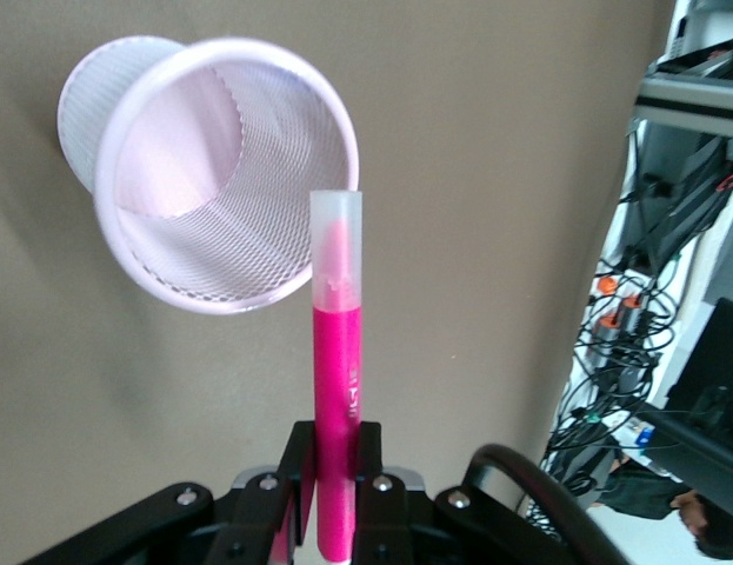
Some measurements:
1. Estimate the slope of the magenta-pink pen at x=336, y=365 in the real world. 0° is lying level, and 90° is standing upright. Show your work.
Ends: upper x=335, y=191; lower x=338, y=562
Axis, lower to upper (right, down, forward): [0.01, -0.98, -0.19]
Up: [0.62, 0.42, -0.66]
Result: 16 degrees
